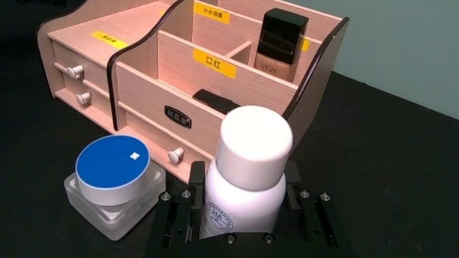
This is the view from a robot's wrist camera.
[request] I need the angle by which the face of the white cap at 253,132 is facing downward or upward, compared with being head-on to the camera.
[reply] upward by 43°
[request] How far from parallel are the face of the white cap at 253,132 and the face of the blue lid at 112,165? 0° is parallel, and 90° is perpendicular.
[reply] 4°
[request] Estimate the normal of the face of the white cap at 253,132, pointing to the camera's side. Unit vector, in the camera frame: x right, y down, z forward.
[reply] (0.07, -0.69, -0.72)
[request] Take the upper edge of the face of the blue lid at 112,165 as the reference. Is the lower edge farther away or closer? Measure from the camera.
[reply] closer
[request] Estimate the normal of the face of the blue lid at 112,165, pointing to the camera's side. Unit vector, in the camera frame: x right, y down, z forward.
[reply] (0.10, -0.74, -0.67)
